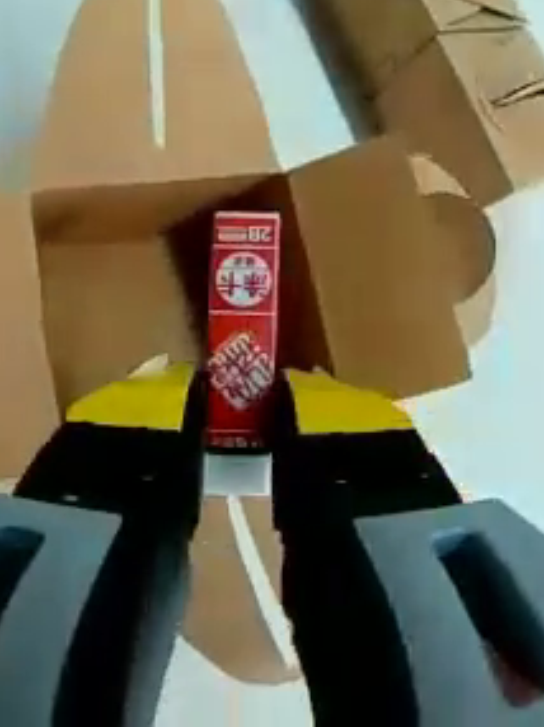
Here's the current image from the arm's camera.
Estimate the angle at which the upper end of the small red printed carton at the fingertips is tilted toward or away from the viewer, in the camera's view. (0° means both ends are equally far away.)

away by 3 degrees

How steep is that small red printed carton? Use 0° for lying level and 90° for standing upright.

4 degrees

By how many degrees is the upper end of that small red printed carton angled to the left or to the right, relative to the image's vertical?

right by 3 degrees

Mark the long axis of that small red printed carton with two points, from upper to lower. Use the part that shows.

(246, 213) and (235, 451)

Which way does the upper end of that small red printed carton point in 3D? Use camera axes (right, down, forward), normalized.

(0.03, -1.00, 0.00)

